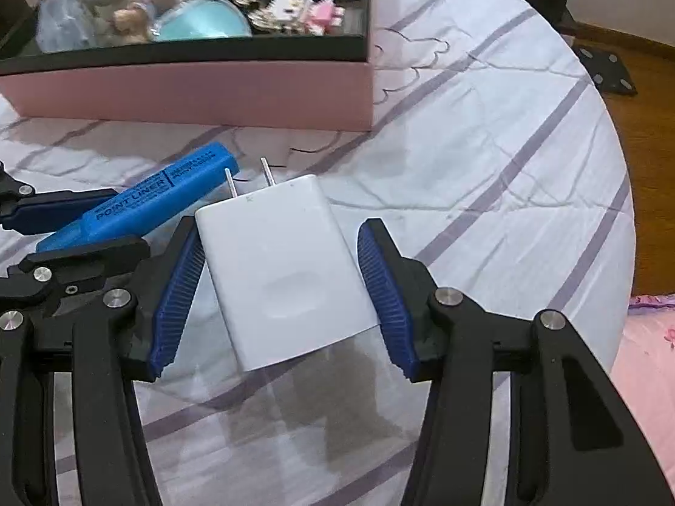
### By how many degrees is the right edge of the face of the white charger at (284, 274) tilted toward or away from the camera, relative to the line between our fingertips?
4 deg toward the camera

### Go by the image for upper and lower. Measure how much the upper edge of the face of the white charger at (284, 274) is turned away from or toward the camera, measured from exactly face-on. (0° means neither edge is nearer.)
13 deg away from the camera

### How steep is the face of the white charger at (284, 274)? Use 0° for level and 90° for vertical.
8 deg

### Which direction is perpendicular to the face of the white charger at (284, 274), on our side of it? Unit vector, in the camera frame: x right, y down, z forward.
x=0.08, y=-0.28, z=-0.96

